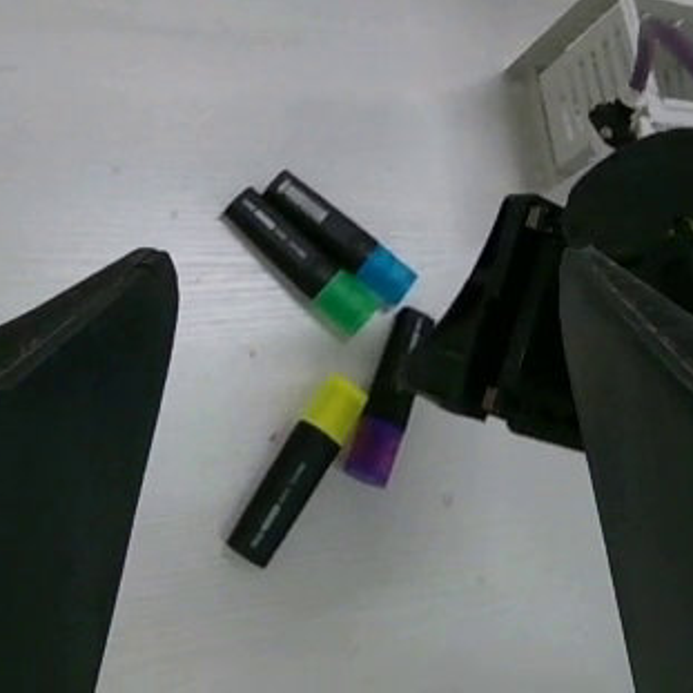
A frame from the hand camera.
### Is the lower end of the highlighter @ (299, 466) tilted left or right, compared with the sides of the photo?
left

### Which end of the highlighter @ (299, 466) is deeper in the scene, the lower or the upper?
upper

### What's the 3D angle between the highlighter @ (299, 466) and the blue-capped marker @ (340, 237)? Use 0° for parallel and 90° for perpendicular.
86 degrees

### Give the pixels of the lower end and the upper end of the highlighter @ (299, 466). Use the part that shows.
(243, 558) and (351, 381)

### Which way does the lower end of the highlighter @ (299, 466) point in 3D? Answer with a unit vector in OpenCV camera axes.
(-0.50, 0.79, -0.37)

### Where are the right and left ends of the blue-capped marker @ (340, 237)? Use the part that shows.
(406, 294) and (274, 180)

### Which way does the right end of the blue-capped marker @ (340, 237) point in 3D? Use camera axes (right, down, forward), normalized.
(0.76, 0.64, 0.13)

